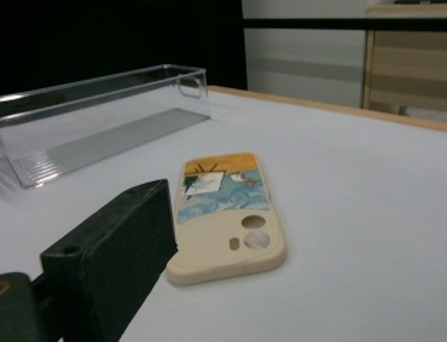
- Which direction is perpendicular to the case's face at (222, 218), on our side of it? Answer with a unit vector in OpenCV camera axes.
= (-0.13, -0.87, -0.48)
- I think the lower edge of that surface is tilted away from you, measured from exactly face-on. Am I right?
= No.
